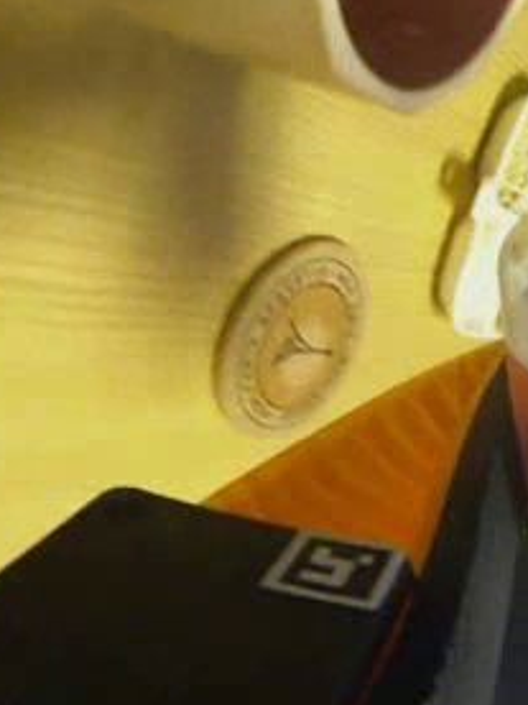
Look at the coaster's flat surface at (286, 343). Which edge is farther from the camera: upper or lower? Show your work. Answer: Normal (right, down, forward): [0.75, 0.32, -0.58]
Result: Lower
